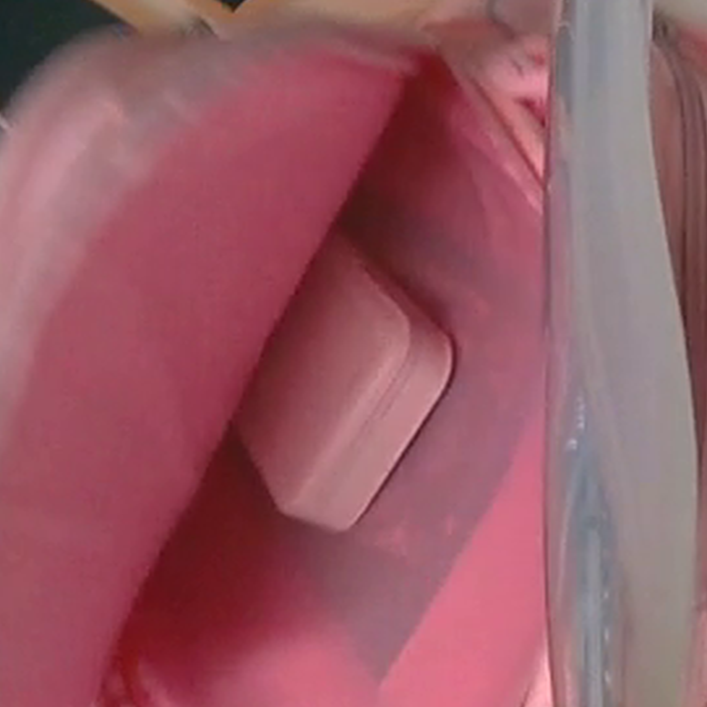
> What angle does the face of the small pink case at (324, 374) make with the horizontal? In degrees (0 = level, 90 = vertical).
22 degrees
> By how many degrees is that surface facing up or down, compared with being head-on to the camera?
Up by 11 degrees
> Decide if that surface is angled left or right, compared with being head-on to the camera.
Left
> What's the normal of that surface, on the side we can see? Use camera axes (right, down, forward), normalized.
(-0.62, -0.16, -0.77)
